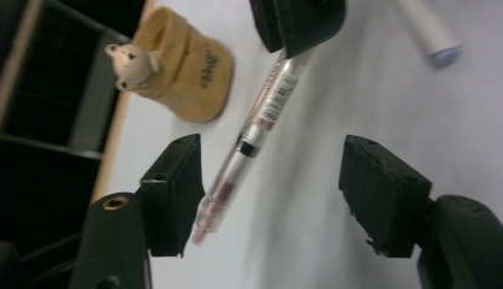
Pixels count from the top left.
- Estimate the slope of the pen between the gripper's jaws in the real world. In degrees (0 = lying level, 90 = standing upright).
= 4 degrees
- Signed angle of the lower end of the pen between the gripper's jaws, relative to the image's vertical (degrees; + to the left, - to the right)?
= 28
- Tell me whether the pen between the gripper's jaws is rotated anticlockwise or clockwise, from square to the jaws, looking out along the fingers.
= clockwise
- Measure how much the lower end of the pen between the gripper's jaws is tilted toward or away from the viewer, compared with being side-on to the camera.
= away by 17 degrees
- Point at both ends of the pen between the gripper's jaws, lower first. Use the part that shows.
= column 195, row 243 and column 301, row 43
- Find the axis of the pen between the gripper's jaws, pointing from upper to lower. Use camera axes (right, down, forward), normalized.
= [-0.45, 0.86, 0.25]
